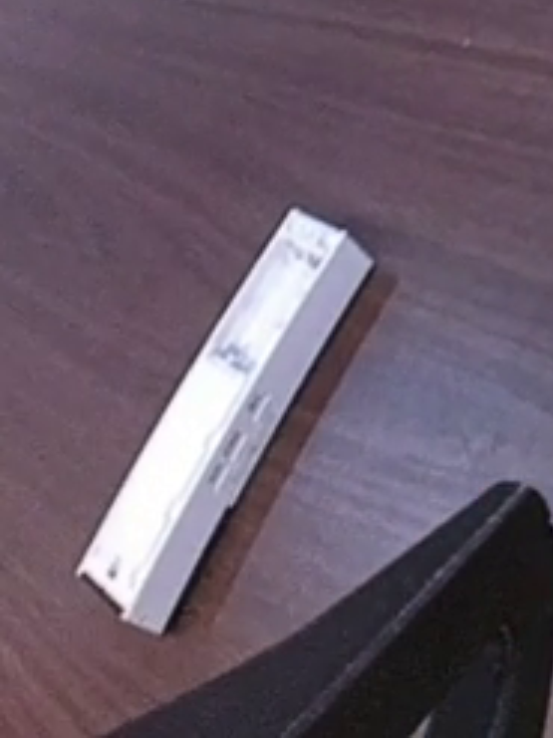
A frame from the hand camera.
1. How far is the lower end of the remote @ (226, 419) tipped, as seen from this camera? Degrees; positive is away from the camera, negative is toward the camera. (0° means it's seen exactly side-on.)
-2
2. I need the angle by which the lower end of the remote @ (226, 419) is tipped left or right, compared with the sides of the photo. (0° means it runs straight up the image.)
Left by 28 degrees.
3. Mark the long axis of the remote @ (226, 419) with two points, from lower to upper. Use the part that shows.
(129, 621) and (335, 226)
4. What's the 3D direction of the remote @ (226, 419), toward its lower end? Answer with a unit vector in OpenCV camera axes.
[-0.51, 0.85, -0.10]
